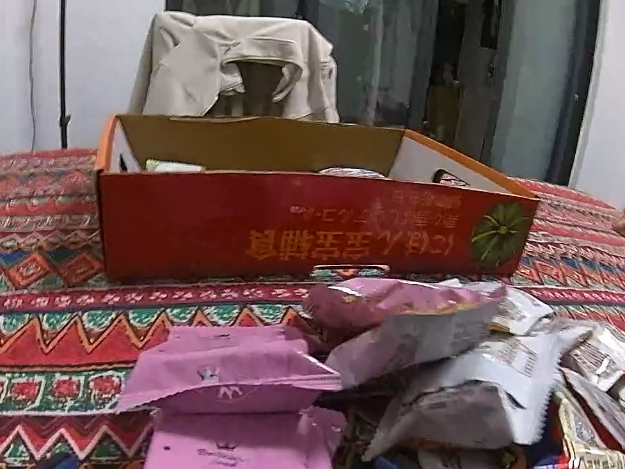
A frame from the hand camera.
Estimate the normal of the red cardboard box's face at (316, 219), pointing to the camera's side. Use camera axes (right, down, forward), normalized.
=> x=0.33, y=0.46, z=-0.83
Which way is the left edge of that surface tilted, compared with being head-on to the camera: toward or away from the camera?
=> Toward the camera
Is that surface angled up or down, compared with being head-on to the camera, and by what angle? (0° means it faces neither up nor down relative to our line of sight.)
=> 27 degrees down
